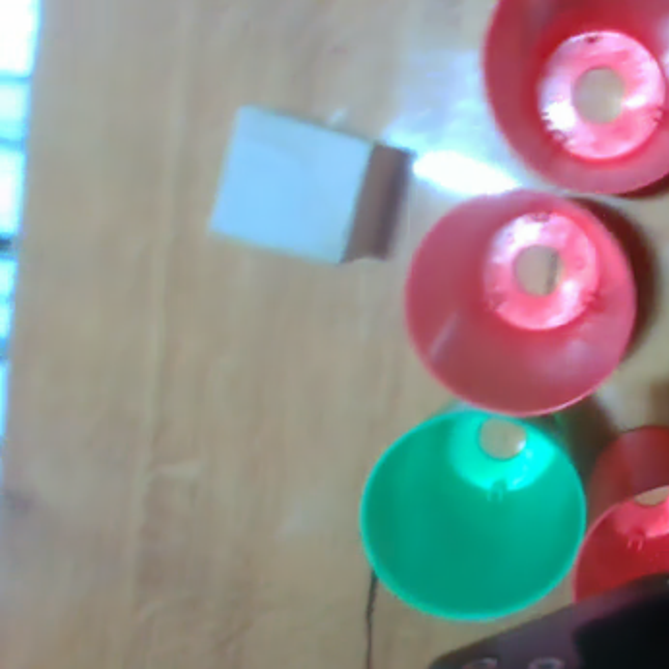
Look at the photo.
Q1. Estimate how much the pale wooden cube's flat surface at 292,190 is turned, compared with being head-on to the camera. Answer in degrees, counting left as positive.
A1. 18

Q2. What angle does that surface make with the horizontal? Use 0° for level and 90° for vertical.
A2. 0 degrees

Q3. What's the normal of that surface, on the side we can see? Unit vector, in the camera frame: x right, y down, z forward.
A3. x=-0.26, y=0.17, z=-0.95

